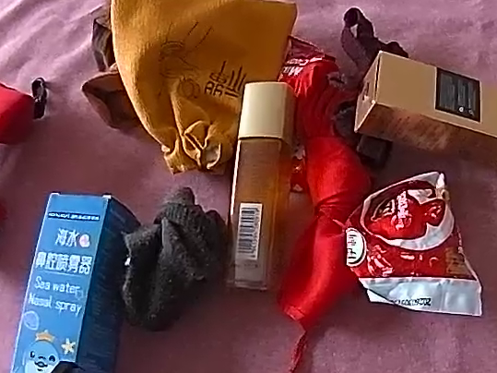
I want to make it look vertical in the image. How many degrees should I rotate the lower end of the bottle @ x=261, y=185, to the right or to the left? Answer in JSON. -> {"turn": "right", "degrees": 3}
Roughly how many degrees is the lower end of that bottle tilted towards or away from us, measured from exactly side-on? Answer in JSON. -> {"direction": "towards", "degrees": 15}
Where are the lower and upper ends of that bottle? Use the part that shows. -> x=256, y=289 and x=268, y=81
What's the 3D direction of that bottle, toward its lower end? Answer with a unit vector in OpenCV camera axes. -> x=-0.06, y=0.97, z=-0.25
